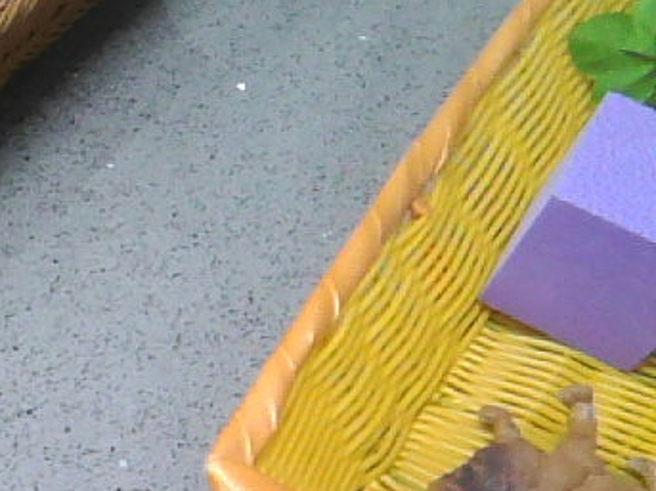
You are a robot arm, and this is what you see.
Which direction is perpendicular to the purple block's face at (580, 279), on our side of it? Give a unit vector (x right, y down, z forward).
x=-0.42, y=0.60, z=-0.68
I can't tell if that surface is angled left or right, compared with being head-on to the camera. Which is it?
Left.
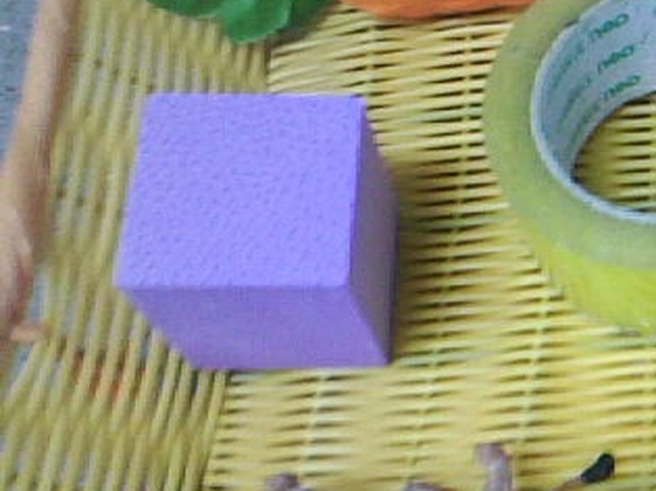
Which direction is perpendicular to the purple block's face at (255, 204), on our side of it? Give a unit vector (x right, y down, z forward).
x=-0.22, y=-0.48, z=-0.85
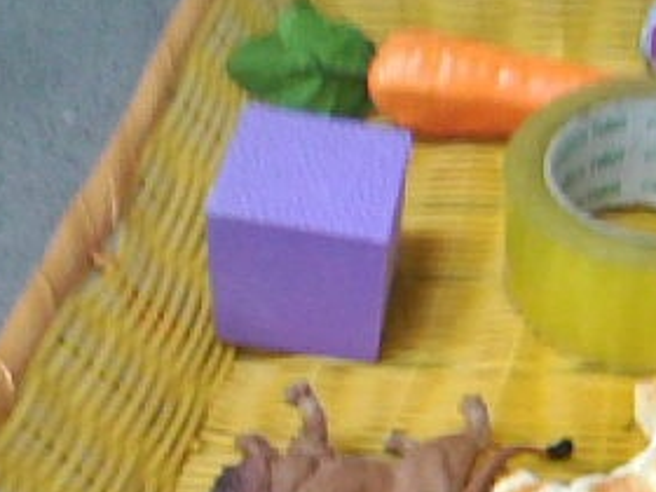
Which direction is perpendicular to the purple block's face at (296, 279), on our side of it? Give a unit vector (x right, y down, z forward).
x=-0.17, y=0.64, z=-0.75
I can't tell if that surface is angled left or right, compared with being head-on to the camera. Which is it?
Left.
